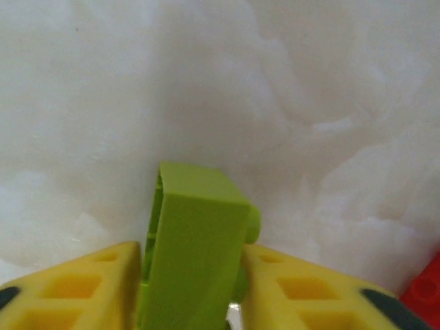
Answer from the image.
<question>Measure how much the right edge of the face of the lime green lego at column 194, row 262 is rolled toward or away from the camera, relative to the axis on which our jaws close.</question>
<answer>7 deg away.</answer>
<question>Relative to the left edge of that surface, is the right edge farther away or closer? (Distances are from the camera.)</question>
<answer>Farther away.</answer>
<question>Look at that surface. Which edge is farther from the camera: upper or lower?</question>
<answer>Lower.</answer>
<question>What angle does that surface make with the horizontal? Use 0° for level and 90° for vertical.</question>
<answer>2 deg.</answer>
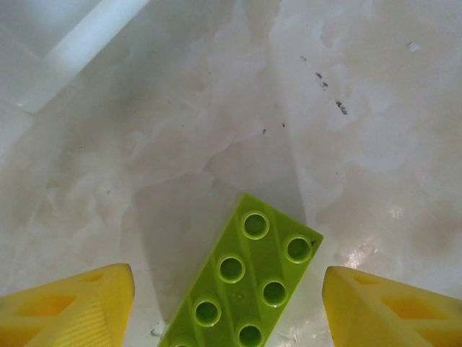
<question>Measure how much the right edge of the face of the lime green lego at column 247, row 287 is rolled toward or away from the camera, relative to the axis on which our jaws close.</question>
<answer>2 deg away.</answer>
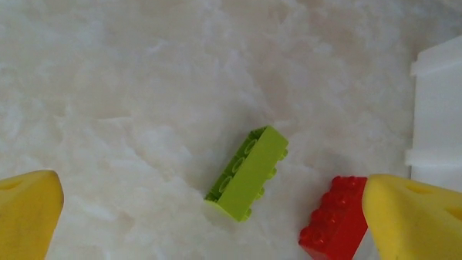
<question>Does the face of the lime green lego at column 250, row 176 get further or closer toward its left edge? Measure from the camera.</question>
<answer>Closer.</answer>
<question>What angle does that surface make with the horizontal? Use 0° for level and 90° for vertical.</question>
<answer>1 deg.</answer>
